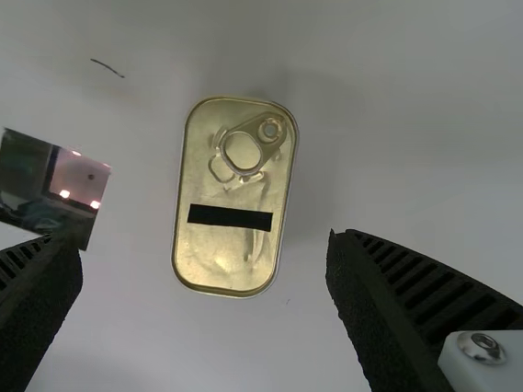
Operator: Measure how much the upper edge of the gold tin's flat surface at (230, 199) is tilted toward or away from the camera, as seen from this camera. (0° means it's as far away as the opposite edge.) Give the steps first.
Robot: Normal (right, down, forward): [0.09, 0.10, -0.99]
Result: toward by 6°
